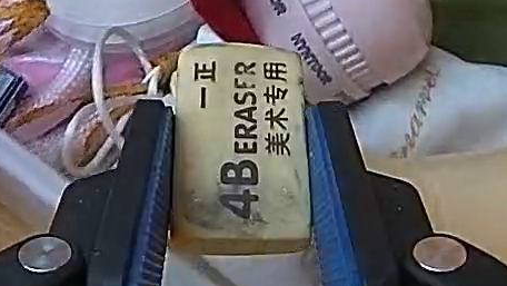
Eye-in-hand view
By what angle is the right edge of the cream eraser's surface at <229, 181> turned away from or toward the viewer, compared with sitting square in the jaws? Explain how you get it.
Normal (right, down, forward): x=-0.07, y=-0.36, z=-0.93
Line between the fingertips: x=1.00, y=0.00, z=0.03
Result: toward by 6°

